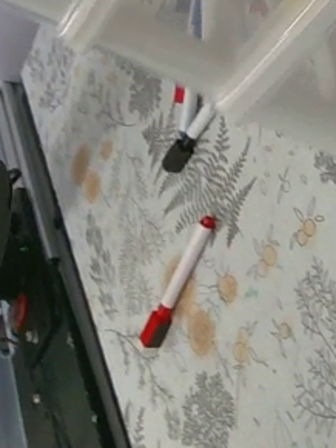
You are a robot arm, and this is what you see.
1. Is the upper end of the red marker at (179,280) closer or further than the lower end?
closer
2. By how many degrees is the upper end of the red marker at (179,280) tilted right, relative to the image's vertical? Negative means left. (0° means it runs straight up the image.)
26
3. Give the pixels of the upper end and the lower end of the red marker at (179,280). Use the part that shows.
(210,216) and (146,347)
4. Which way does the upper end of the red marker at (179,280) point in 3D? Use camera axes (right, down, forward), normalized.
[0.39, -0.82, -0.41]
